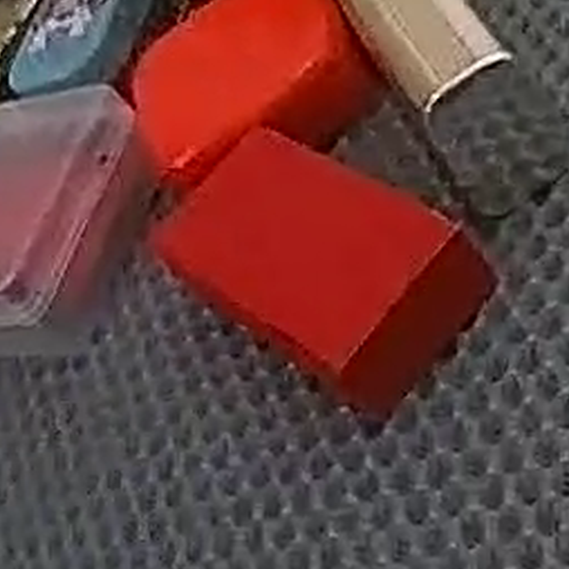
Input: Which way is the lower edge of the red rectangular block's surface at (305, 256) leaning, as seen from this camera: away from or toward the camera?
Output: Toward the camera.
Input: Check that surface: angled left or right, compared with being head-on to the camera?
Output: Left.
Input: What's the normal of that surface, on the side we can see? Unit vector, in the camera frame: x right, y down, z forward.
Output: [-0.51, -0.49, -0.70]
